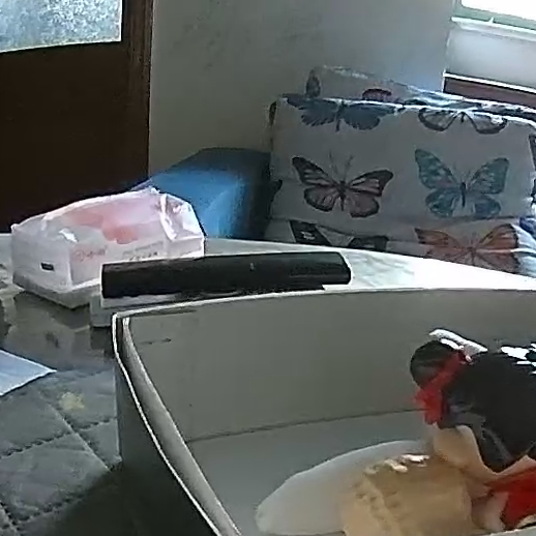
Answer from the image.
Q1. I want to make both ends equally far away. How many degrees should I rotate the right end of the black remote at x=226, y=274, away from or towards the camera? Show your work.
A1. Ends: right x=351, y=272; left x=101, y=283
Axis, left to right (right, down, forward): [0.99, -0.02, 0.16]
Result: Turn it 7° towards the camera.

